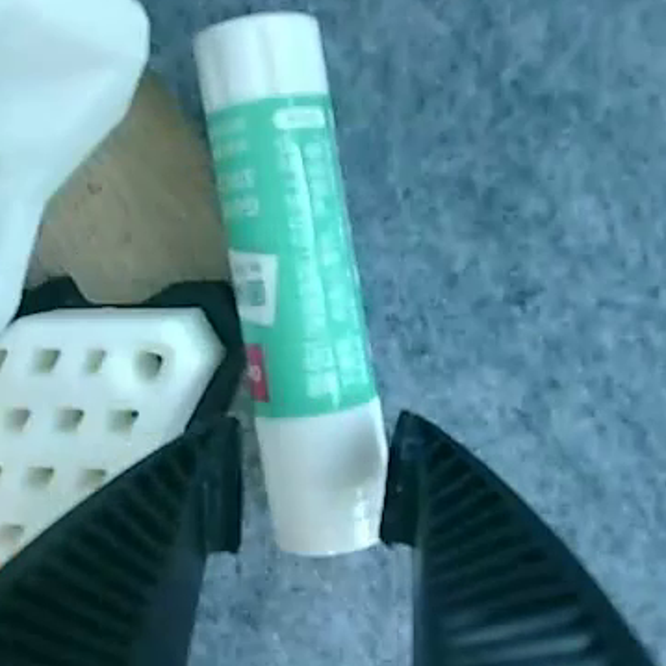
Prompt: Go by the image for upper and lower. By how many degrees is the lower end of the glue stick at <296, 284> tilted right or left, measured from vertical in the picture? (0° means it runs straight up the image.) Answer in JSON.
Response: {"direction": "right", "degrees": 10}

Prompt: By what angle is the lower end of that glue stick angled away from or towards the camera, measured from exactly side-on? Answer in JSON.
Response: {"direction": "away", "degrees": 3}

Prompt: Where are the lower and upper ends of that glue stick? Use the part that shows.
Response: <343, 552> and <250, 15>

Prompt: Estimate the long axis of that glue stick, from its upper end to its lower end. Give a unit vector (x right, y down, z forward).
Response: x=0.17, y=0.98, z=0.12

